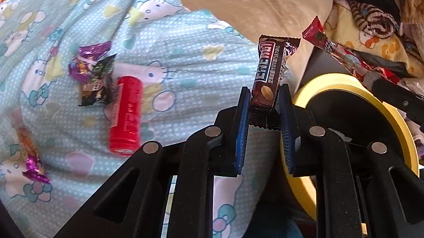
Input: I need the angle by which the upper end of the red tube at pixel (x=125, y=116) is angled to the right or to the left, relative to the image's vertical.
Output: 4 degrees right.
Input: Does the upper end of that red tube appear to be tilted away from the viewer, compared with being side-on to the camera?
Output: Yes.
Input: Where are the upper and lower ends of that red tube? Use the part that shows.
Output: (x=130, y=76) and (x=124, y=156)
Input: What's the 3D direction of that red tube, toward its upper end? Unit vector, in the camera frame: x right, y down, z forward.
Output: x=-0.14, y=-0.88, z=0.44
